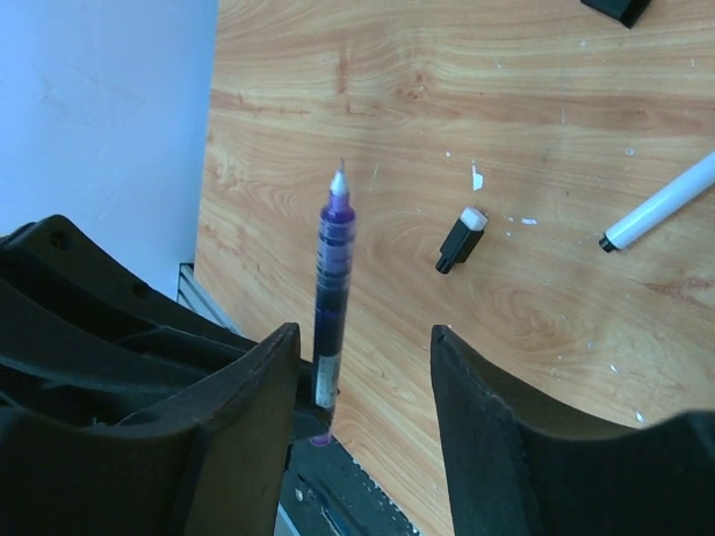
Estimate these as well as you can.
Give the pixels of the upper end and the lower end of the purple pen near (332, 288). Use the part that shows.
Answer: (343, 159) and (321, 418)
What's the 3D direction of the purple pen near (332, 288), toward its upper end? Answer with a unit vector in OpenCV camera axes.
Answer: x=0.10, y=-0.76, z=-0.64
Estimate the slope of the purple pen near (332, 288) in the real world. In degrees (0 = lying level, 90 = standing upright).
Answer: 17 degrees
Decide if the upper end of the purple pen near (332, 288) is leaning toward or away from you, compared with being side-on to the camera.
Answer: Toward
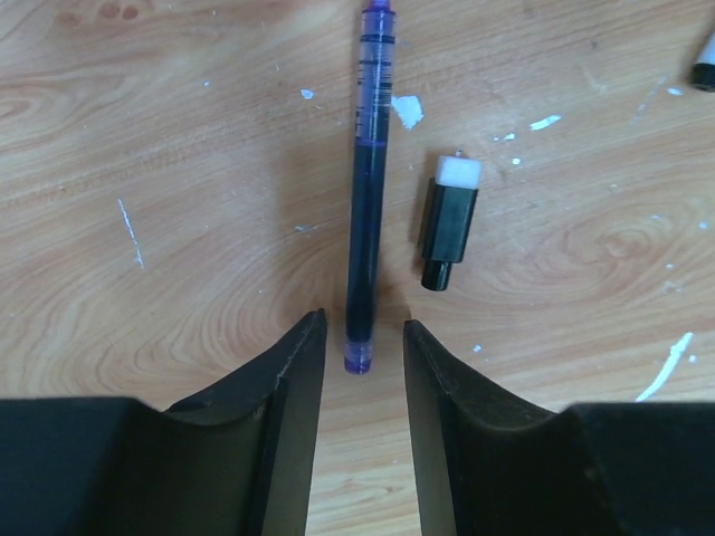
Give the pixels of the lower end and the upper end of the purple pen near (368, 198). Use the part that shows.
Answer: (357, 373) and (381, 0)
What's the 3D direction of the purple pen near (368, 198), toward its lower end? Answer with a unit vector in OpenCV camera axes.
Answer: x=-0.05, y=0.93, z=0.36
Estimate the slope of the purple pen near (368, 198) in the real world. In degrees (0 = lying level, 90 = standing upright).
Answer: 0 degrees
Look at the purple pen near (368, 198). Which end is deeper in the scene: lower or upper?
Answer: Lower
